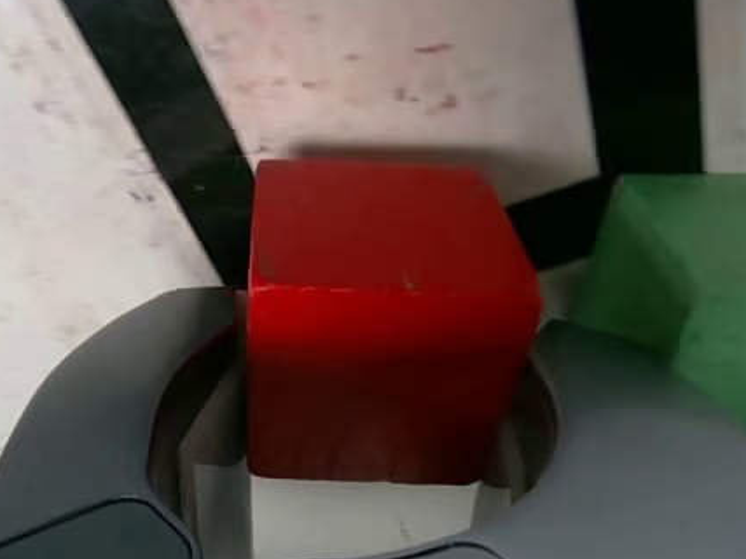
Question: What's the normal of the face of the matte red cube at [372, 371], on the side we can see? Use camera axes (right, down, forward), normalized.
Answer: [0.07, 0.50, -0.86]

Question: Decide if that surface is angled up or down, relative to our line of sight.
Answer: down

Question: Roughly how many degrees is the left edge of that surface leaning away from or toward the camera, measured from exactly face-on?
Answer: toward the camera by 5°

